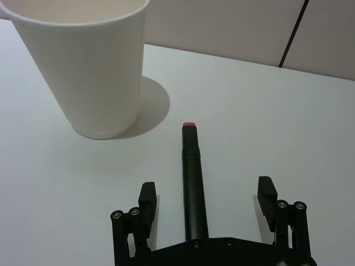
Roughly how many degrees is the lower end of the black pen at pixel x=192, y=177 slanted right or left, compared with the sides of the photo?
5° right
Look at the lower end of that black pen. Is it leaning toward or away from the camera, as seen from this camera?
toward the camera
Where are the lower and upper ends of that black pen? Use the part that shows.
x=197, y=239 and x=187, y=122
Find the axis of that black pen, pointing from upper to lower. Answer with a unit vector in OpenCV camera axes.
x=0.04, y=0.78, z=-0.63
